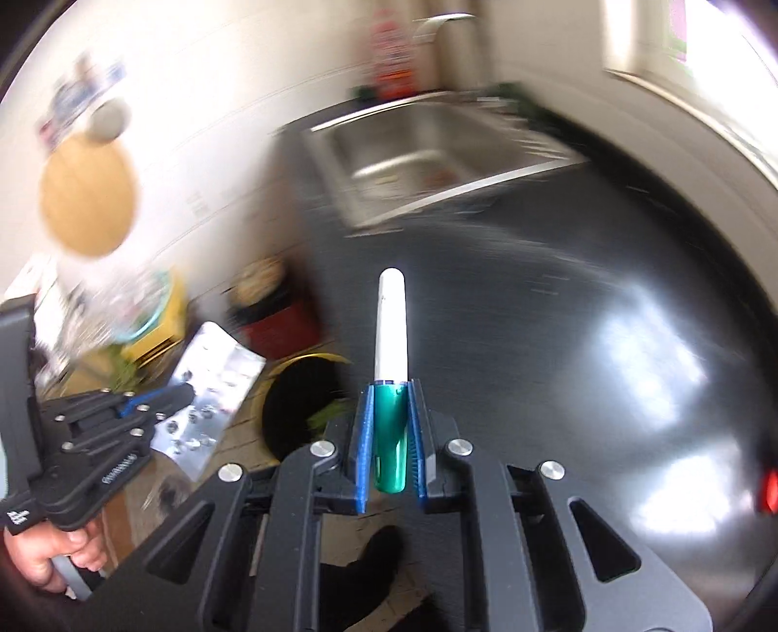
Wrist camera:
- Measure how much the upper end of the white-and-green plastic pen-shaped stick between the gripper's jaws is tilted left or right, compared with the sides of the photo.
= 1 deg right.
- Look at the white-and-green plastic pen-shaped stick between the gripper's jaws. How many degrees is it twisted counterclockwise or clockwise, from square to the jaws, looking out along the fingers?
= 1 deg clockwise.
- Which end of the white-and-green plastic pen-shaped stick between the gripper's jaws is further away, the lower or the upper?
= Upper.
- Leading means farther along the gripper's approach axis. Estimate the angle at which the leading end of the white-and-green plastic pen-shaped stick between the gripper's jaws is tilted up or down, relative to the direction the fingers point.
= 49 deg up.
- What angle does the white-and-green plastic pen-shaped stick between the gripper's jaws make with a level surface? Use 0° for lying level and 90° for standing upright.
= 6 deg.
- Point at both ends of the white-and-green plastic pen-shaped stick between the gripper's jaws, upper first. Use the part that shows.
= (x=393, y=268) and (x=389, y=493)
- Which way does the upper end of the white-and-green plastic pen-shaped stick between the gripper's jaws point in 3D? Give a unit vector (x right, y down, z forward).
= (0.02, -0.90, 0.44)
